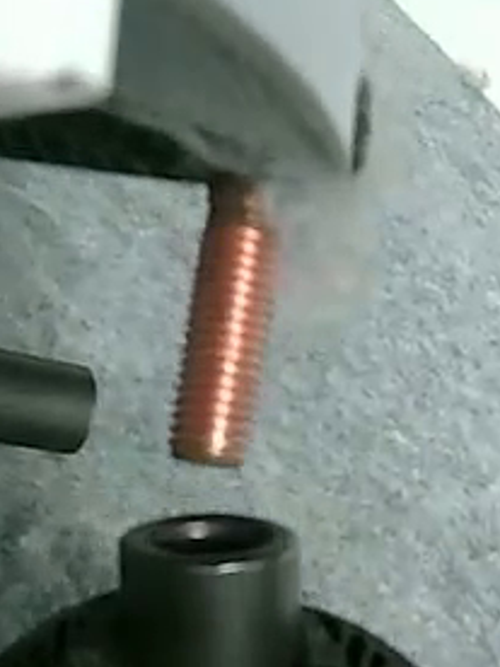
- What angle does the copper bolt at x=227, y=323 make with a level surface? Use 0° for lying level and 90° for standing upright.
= 37 deg
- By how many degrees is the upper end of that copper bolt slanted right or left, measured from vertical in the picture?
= right by 8 deg
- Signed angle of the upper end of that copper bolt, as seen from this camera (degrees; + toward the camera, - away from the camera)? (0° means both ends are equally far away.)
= -8
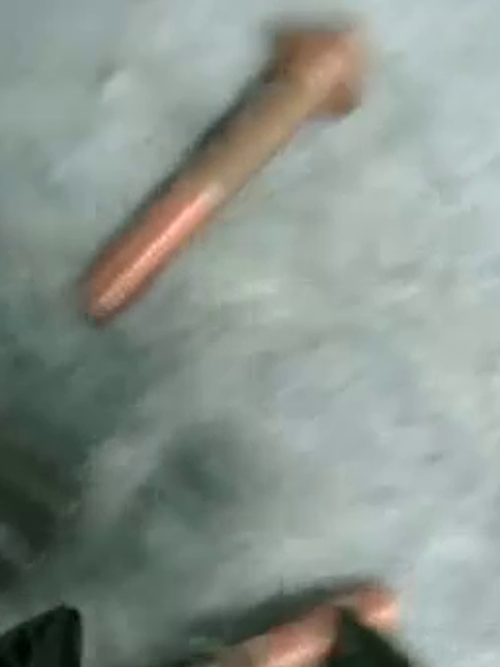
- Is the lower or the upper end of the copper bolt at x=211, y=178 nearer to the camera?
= lower
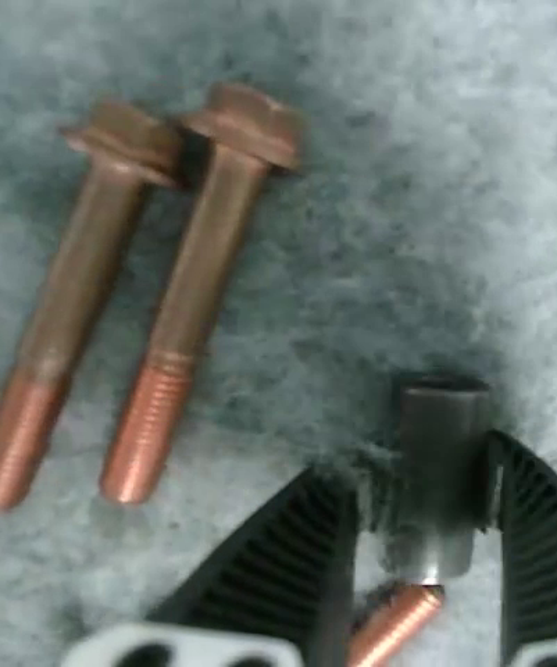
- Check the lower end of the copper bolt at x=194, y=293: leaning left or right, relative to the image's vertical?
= left
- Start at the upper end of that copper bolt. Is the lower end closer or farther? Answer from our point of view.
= farther
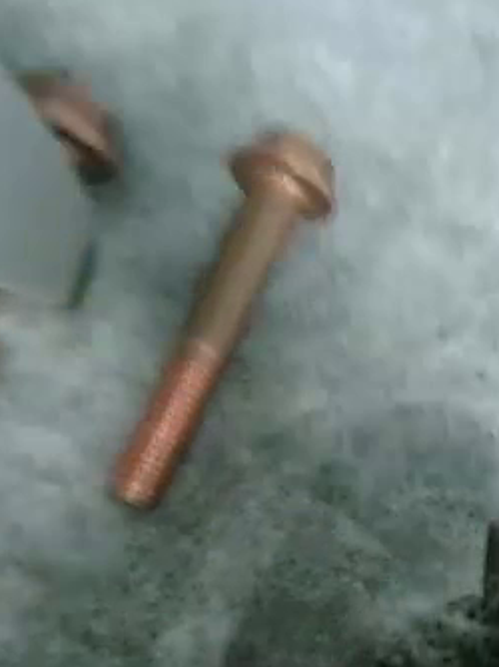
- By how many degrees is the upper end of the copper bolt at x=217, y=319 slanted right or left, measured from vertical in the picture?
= right by 25 deg
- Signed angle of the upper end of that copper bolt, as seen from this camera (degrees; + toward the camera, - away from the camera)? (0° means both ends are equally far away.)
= -17
